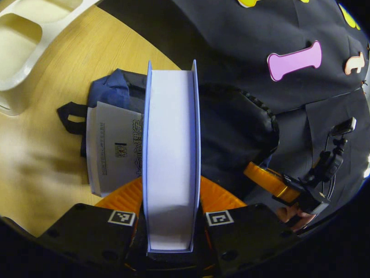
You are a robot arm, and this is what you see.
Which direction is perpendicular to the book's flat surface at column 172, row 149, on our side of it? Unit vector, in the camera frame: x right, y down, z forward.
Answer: x=0.08, y=-0.08, z=-0.99
